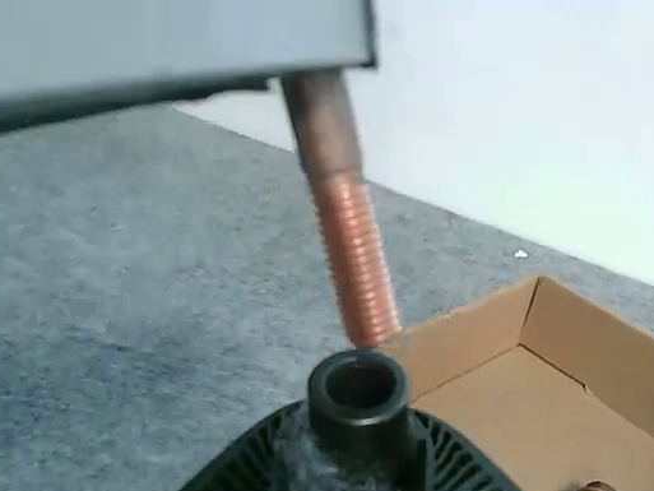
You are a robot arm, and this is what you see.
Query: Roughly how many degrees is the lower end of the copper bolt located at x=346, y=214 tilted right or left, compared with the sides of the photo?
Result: Right by 14 degrees.
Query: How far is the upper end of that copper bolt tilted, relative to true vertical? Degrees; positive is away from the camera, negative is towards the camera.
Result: 26
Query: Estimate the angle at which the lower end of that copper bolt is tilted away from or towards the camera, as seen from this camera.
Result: 0 degrees.
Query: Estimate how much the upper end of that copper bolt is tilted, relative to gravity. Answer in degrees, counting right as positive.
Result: -20
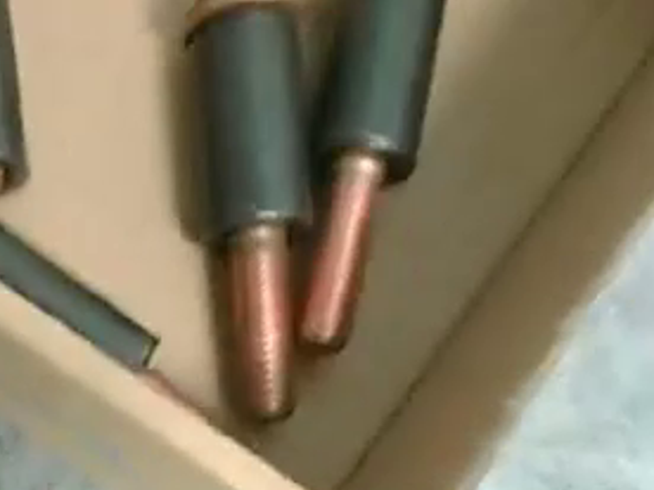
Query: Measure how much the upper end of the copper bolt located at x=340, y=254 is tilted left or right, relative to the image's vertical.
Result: Right by 12 degrees.
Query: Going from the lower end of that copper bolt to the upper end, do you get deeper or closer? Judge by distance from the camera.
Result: Deeper.
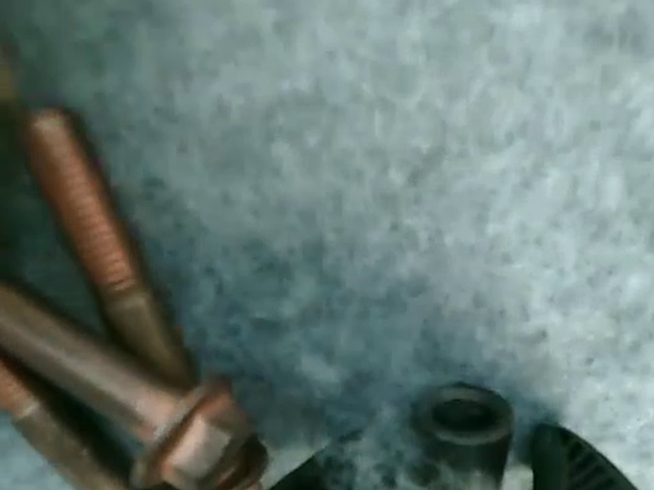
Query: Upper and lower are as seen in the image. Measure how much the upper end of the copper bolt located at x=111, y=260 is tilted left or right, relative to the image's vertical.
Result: Left by 27 degrees.
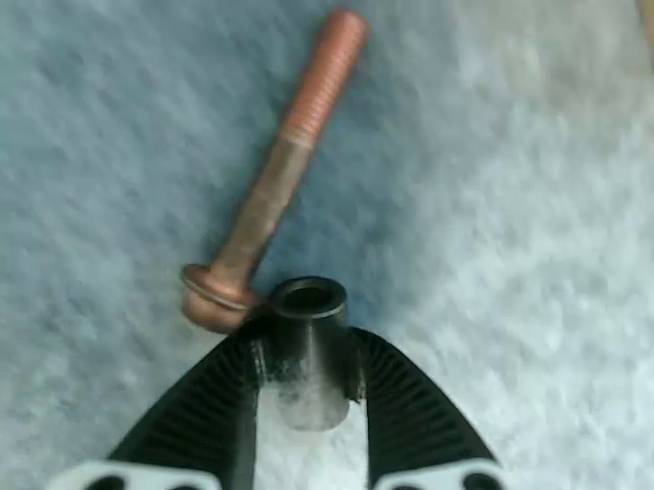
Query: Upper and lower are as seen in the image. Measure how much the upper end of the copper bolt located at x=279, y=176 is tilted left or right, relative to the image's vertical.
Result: Right by 26 degrees.
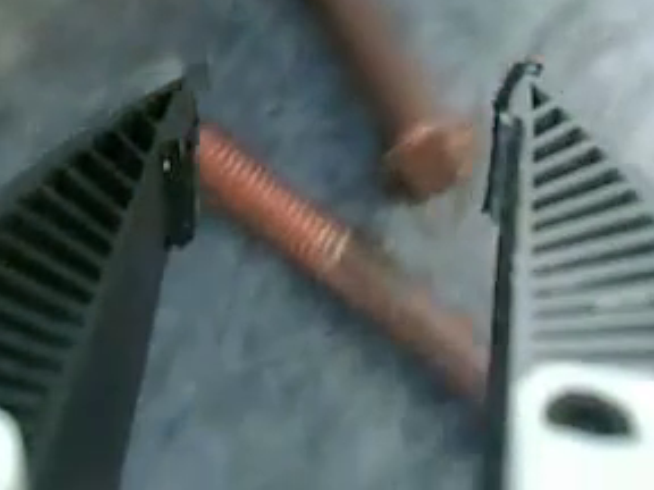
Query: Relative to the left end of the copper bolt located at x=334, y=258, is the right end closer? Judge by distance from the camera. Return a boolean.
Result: False
